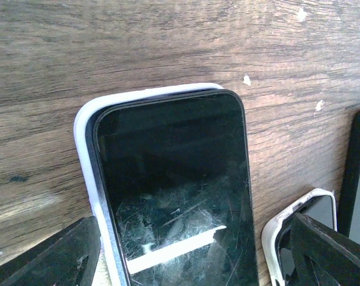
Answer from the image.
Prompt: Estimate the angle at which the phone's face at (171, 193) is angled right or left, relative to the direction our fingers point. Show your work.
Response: Normal (right, down, forward): [0.45, 0.17, -0.88]
Fingers: [0.05, -0.41, 0.91]
Result: 31° right

